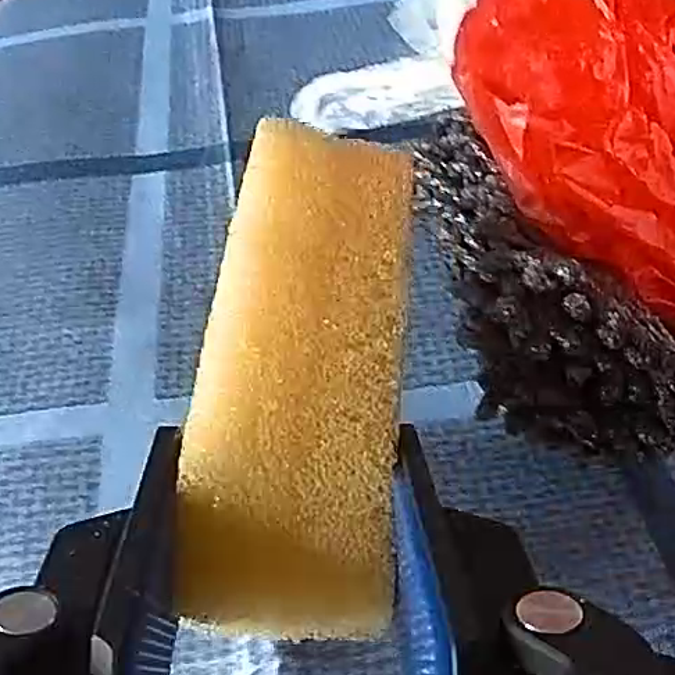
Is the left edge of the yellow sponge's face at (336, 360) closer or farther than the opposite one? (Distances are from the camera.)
Closer
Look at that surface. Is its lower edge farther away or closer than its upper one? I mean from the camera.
Closer
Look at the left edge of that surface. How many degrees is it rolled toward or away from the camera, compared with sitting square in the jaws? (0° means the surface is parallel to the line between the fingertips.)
Toward the camera by 8°
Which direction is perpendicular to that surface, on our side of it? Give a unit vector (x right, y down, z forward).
x=0.20, y=-0.57, z=-0.80
